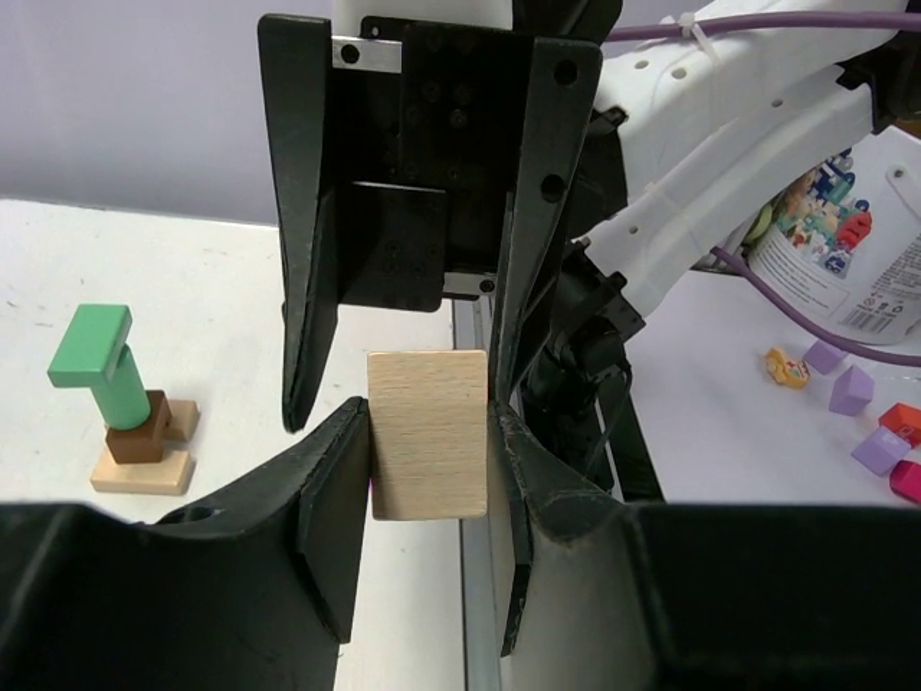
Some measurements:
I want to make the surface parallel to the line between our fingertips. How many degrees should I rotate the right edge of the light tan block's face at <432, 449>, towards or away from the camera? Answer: Turn it towards the camera by 2 degrees
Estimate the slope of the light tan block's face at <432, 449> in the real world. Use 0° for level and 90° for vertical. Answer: 52 degrees
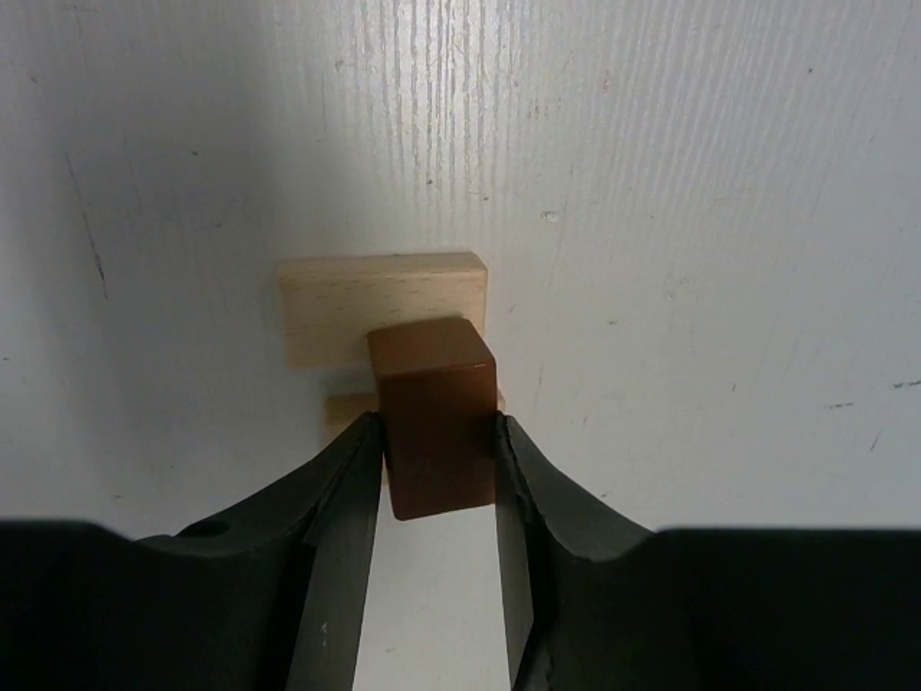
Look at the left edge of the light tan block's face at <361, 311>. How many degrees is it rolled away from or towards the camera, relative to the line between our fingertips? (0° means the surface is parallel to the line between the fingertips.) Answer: Towards the camera by 13 degrees
